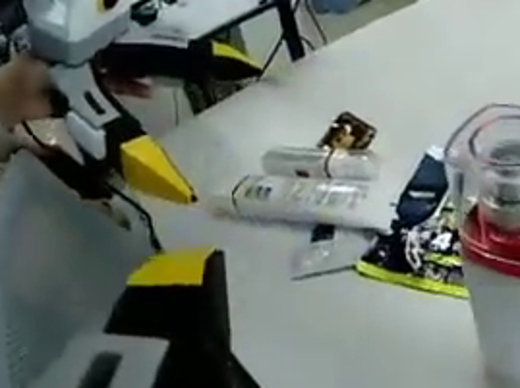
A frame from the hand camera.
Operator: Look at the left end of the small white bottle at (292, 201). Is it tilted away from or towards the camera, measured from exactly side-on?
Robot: Away.
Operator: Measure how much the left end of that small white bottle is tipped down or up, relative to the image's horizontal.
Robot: 3 degrees up.
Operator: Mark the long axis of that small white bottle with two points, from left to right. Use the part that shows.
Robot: (209, 195) and (375, 203)
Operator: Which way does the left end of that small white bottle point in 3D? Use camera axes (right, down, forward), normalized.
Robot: [-0.85, -0.03, 0.53]
